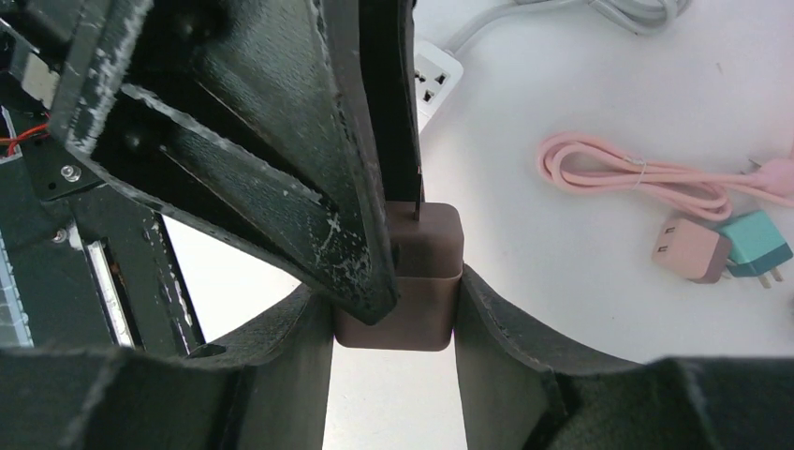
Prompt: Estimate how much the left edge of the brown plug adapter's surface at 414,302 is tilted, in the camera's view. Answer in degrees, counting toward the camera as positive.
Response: 2

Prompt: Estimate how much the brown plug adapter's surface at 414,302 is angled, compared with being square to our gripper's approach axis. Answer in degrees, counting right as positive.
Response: 0

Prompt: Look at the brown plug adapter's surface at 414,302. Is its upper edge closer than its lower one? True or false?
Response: True

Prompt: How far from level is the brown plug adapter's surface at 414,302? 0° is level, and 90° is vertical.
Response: 32°

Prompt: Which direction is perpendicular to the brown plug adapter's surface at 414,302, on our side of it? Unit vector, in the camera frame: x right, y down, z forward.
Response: (-0.01, 0.41, -0.91)

